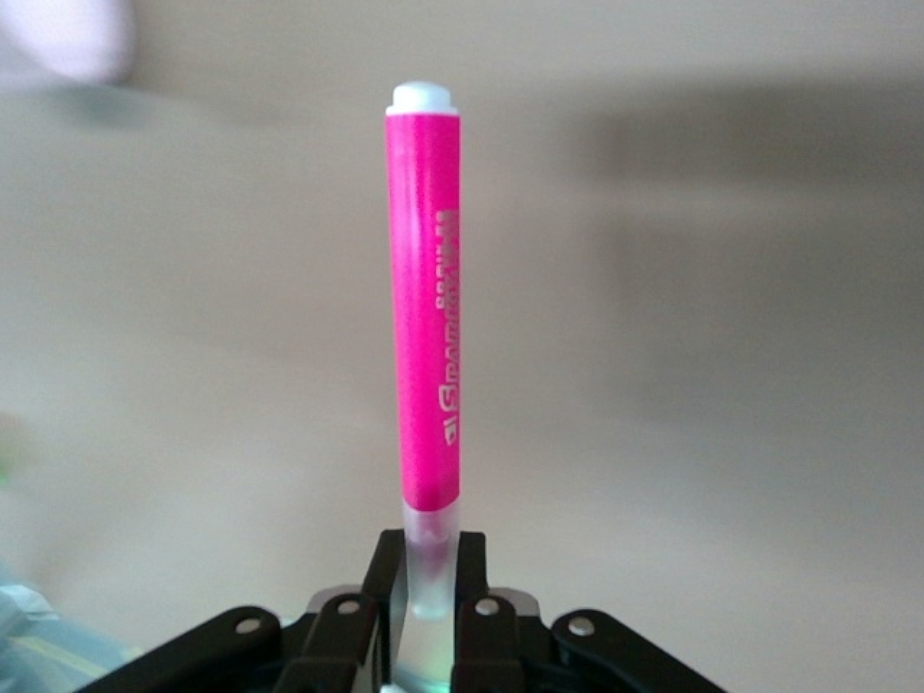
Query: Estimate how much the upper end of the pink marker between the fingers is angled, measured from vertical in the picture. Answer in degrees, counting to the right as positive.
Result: -1
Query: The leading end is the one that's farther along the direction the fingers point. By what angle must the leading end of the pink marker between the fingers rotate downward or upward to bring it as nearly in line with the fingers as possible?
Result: turn it up by 69°
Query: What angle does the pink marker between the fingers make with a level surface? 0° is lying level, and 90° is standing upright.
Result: 8°
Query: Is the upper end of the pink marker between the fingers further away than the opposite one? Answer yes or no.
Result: no
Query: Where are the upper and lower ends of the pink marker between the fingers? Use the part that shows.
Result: [421, 82] and [434, 618]
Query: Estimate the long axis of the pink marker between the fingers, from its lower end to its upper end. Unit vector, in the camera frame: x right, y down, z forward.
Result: x=0.00, y=-0.91, z=-0.42
